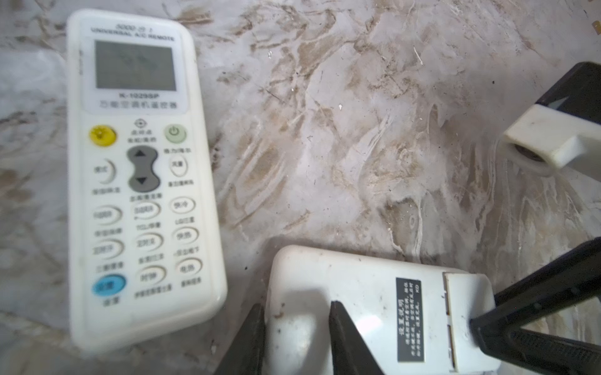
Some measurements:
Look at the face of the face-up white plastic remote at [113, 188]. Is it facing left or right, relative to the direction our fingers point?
right

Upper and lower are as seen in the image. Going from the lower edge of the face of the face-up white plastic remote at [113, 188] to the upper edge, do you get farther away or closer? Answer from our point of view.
farther away

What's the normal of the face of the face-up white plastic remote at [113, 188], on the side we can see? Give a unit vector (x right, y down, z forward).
x=0.34, y=-0.28, z=-0.90

